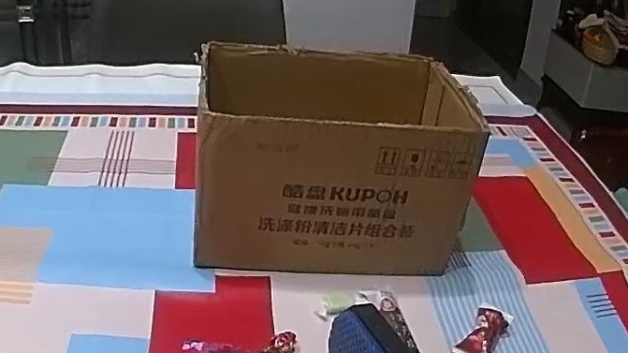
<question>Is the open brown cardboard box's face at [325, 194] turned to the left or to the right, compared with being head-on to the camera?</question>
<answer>right</answer>
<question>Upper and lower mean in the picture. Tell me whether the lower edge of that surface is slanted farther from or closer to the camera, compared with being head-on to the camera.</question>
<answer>farther</answer>
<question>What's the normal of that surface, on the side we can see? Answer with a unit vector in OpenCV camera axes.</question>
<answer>[0.10, 0.57, -0.82]</answer>
